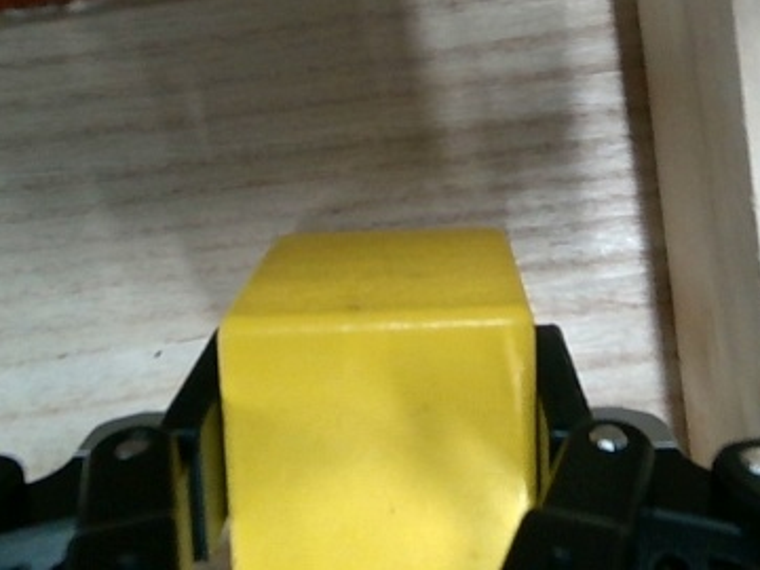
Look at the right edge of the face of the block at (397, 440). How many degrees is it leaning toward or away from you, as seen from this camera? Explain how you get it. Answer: Normal (right, down, forward): [-0.07, 0.28, -0.96]
Result: toward me by 3°
